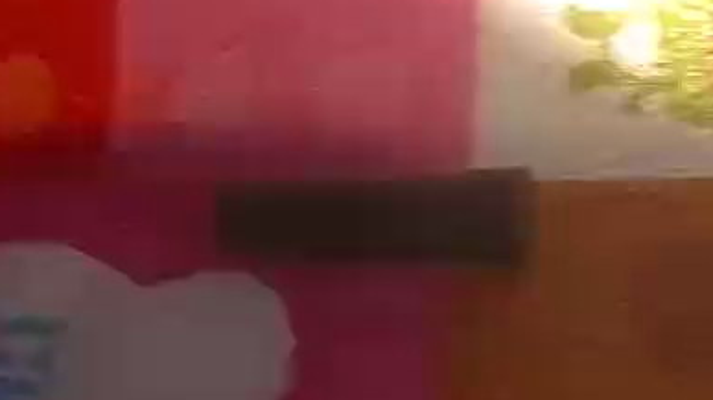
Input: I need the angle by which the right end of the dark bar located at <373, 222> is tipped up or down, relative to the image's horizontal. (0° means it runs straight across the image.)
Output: 0°.
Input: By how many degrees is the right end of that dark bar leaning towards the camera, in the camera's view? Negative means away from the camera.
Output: 15
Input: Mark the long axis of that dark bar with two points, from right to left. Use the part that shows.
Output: <537, 222> and <209, 221>
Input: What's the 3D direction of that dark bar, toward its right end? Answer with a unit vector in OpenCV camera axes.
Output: [0.96, 0.00, -0.27]
